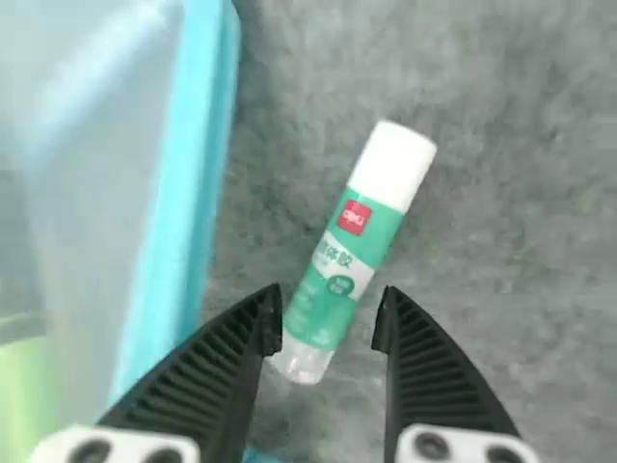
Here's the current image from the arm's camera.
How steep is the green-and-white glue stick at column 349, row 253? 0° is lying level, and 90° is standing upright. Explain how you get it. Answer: Ends: lower column 289, row 379; upper column 409, row 129
Axis, upper to lower (right, down, forward): x=-0.42, y=0.90, z=0.11
Up: x=-0.10, y=0.08, z=-0.99
Result: 0 deg
